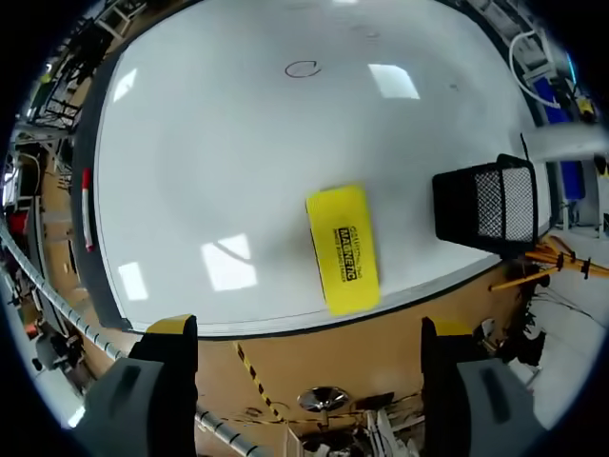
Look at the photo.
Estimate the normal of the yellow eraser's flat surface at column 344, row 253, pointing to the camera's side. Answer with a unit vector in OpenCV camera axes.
x=-0.03, y=0.07, z=-1.00
